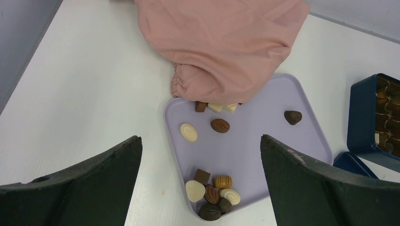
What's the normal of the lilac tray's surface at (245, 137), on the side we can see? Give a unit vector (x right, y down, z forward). [0.19, -0.30, -0.94]
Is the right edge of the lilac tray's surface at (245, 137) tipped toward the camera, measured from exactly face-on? no
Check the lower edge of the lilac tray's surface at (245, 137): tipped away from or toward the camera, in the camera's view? toward the camera
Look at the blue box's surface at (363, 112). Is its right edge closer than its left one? yes
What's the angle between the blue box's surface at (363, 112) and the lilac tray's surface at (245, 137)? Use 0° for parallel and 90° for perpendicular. 88 deg
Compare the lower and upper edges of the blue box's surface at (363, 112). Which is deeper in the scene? the upper edge
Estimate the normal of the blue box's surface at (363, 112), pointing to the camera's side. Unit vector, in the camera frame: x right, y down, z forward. [-0.92, -0.37, -0.10]
